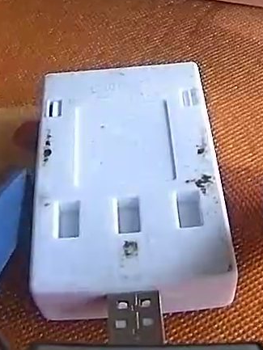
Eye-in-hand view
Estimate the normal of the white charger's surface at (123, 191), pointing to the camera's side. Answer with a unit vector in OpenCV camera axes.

x=-0.08, y=-0.62, z=-0.78

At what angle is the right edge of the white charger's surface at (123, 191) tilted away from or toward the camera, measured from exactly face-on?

Toward by 6°

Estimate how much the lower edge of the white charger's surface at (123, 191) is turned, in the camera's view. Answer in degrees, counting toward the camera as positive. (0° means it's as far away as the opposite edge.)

37

